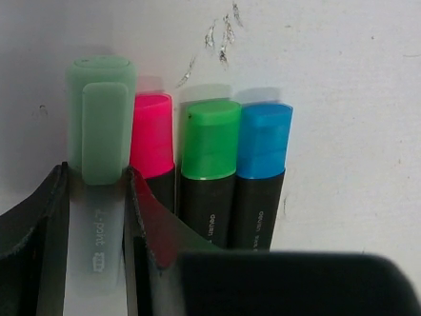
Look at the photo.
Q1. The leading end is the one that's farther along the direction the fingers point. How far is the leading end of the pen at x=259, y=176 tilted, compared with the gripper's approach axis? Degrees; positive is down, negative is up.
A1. -60

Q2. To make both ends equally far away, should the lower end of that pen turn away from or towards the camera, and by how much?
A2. Turn it towards the camera by 26 degrees.

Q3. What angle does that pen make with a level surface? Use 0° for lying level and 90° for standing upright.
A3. 0 degrees.

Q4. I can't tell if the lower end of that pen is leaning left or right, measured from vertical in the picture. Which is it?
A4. Left.

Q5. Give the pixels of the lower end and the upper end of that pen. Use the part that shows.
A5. x=247, y=252 and x=270, y=102

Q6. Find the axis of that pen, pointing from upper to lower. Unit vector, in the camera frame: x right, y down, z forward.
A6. (-0.10, 0.91, 0.40)

